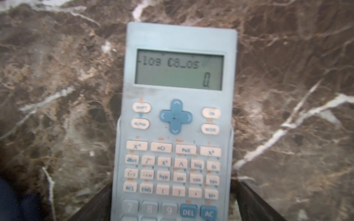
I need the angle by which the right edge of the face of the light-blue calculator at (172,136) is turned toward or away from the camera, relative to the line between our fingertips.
0°

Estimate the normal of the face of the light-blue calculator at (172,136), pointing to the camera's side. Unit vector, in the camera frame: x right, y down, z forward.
x=0.02, y=-0.04, z=-1.00

